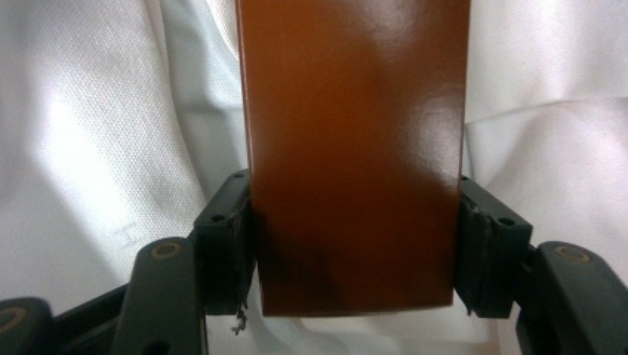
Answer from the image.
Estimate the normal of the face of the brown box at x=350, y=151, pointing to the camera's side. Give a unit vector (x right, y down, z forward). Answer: (-0.01, 0.21, -0.98)
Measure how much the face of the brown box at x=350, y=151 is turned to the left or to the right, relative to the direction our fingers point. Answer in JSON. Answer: {"direction": "left", "degrees": 1}
